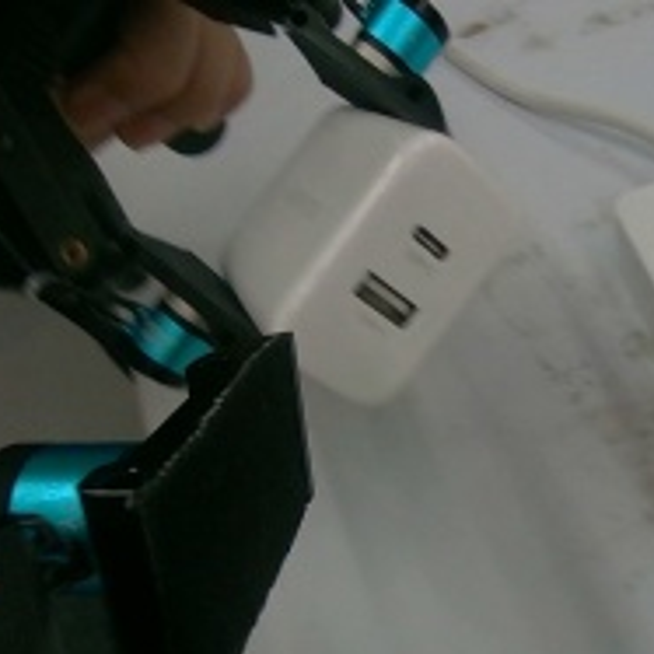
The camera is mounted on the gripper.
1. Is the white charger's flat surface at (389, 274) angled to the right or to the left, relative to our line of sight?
right
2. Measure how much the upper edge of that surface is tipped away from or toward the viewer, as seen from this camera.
toward by 13°
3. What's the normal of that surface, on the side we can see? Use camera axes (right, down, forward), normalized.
x=0.11, y=0.28, z=-0.95
